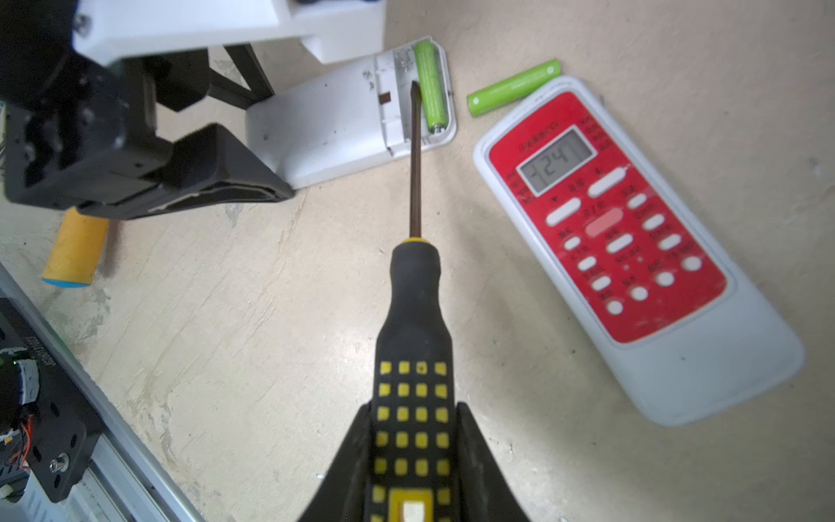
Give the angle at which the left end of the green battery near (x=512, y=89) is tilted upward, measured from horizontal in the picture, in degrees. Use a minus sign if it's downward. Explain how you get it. Ends: left (x=469, y=108); right (x=560, y=66)
Result: -25
